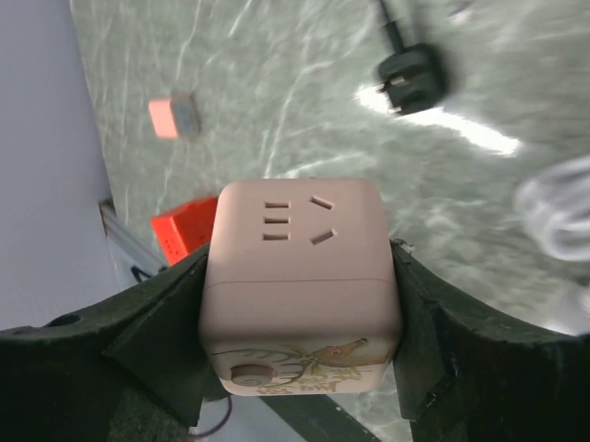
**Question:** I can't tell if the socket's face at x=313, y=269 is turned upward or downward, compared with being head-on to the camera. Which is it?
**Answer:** Upward

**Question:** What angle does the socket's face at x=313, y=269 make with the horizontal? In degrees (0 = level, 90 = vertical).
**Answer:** 74 deg

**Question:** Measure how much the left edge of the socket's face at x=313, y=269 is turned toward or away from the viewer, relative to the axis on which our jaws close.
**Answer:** Toward the viewer by 2 deg

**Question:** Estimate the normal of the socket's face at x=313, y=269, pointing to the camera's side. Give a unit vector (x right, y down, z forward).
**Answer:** x=-0.02, y=-0.59, z=-0.81

